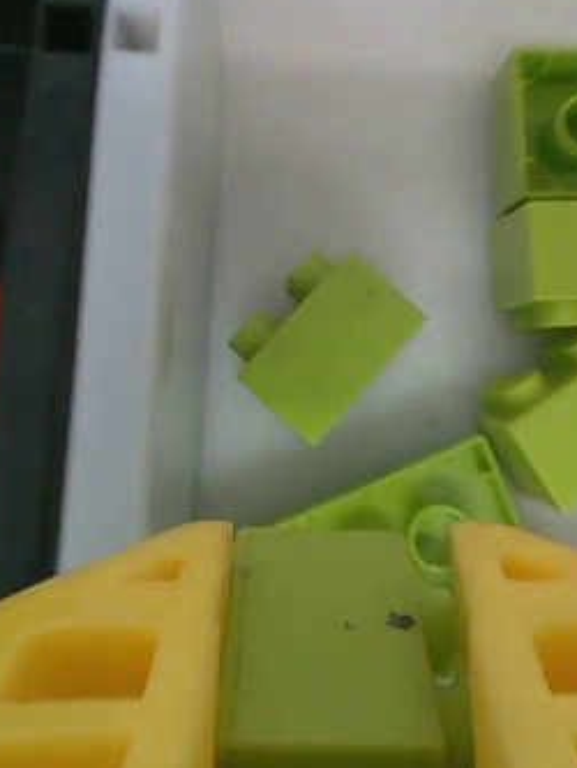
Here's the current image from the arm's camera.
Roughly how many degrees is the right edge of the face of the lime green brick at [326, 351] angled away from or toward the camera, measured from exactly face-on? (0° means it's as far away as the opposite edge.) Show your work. Normal (right, down, forward): x=0.03, y=-0.01, z=-1.00
Result: away by 4°
